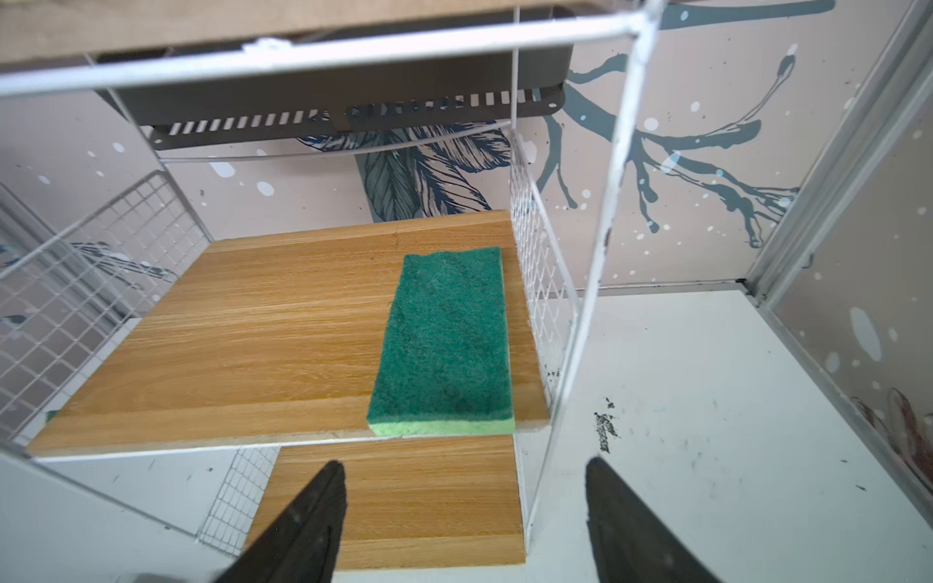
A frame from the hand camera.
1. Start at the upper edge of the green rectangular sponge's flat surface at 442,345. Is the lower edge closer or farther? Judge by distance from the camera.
closer
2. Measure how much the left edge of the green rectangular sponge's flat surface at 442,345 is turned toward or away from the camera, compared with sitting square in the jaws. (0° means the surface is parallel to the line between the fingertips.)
6° away
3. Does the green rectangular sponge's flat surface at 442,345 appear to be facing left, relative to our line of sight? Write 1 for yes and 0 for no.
1
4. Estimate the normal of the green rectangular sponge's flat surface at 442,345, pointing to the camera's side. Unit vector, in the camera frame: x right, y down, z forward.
[-0.10, -0.70, -0.70]
